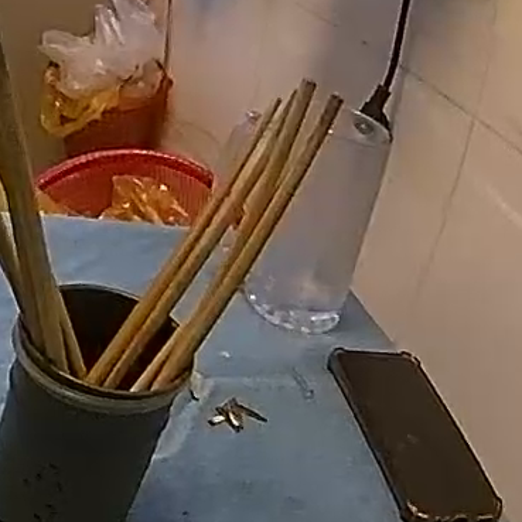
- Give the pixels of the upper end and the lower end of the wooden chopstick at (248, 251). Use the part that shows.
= (340, 95) and (146, 401)
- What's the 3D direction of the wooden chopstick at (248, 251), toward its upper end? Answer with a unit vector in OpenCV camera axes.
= (0.57, -0.82, 0.07)
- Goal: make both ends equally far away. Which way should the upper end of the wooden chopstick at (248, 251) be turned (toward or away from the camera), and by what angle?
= Turn it toward the camera by 4°
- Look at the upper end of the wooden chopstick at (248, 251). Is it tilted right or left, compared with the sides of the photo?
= Right
